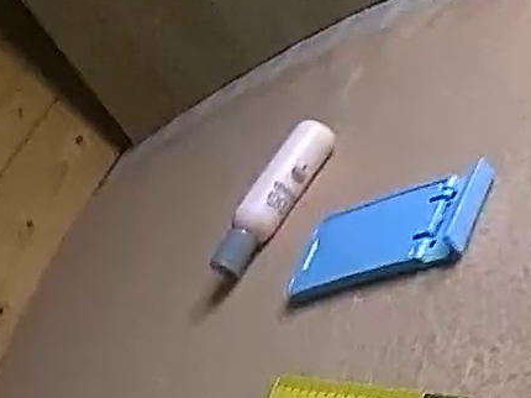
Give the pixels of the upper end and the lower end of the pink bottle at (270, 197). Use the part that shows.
(323, 124) and (221, 273)
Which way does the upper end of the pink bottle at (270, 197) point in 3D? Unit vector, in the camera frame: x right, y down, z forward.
(0.52, -0.81, 0.25)
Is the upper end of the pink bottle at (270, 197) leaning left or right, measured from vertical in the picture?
right
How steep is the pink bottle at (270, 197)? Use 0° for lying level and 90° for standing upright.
4°
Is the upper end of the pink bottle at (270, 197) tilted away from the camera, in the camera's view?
yep
